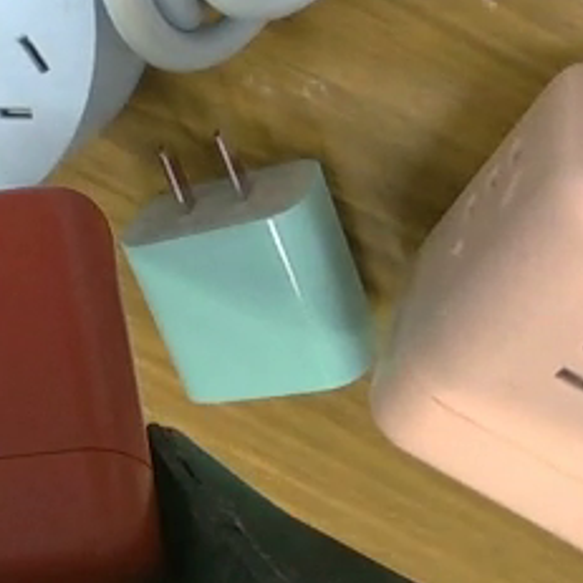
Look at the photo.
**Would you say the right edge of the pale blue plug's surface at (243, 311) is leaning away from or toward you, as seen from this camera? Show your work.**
Normal (right, down, forward): (-0.19, 0.50, -0.84)
Result: Toward me.

